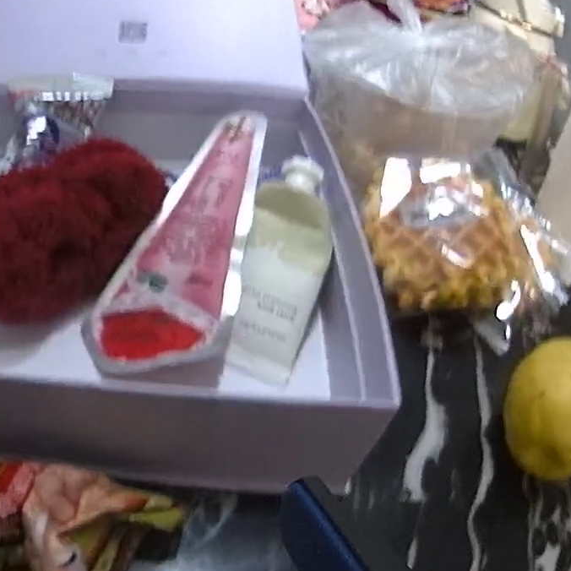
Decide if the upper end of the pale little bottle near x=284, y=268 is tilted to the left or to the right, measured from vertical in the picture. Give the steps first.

Ends: upper x=306, y=156; lower x=255, y=378
Result: right

